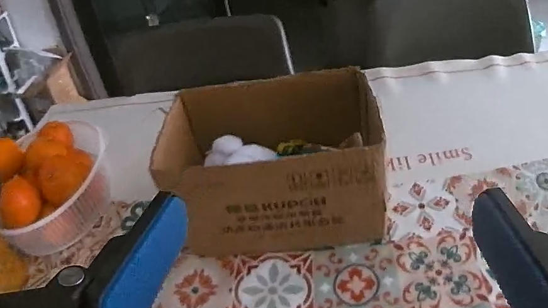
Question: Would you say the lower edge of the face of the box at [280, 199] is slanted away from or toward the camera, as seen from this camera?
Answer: away from the camera

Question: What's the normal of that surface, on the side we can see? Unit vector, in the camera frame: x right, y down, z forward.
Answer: [-0.04, 0.68, -0.74]

